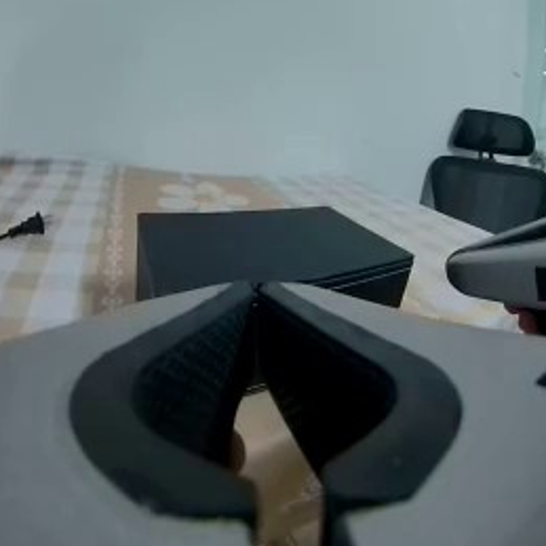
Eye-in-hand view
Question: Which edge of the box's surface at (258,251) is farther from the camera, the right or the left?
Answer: right

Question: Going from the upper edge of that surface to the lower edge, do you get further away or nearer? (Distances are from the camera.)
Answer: nearer

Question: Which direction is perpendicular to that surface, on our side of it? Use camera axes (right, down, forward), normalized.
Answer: (0.15, -0.83, -0.53)

